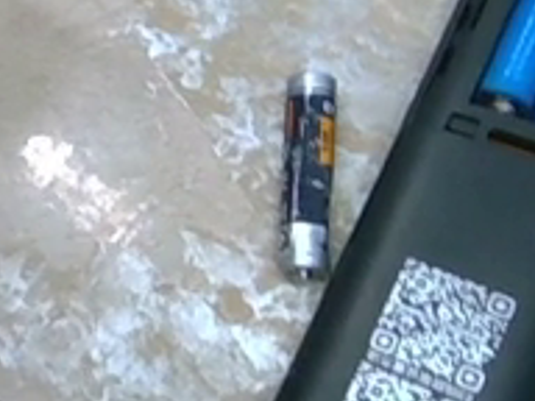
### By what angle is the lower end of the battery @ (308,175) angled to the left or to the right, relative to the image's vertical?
4 degrees left

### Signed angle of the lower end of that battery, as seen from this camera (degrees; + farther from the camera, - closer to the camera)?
-18

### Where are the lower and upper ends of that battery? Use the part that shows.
(301,280) and (314,71)

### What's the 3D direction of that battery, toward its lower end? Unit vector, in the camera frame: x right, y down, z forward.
[-0.08, 0.95, -0.29]

